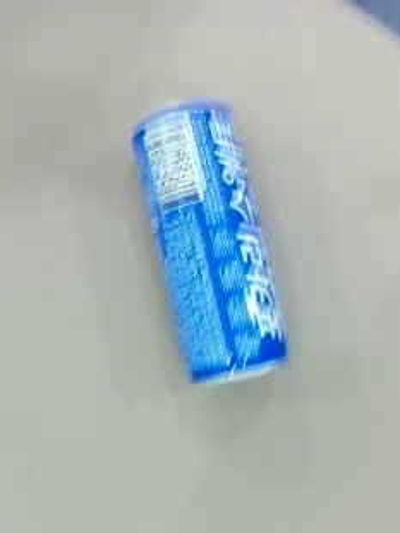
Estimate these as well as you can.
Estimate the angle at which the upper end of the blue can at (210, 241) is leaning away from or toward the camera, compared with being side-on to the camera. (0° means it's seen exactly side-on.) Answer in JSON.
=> {"direction": "away", "degrees": 9}
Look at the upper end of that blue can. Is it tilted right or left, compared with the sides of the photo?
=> Left
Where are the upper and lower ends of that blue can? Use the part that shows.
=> (173, 105) and (245, 378)
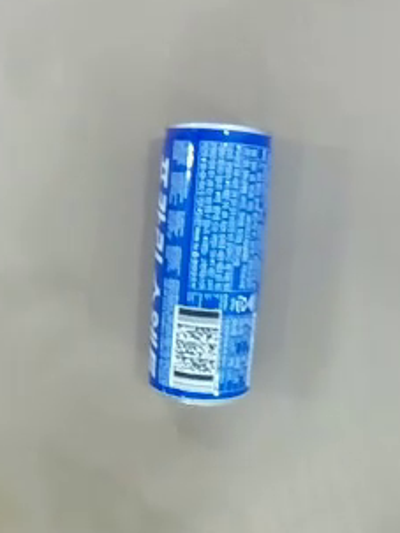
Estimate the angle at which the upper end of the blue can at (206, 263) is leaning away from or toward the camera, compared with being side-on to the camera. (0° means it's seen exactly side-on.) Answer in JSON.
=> {"direction": "toward", "degrees": 6}
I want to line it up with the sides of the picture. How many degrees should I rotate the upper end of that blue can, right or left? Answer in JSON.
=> {"turn": "left", "degrees": 3}
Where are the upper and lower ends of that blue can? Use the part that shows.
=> (214, 123) and (199, 402)
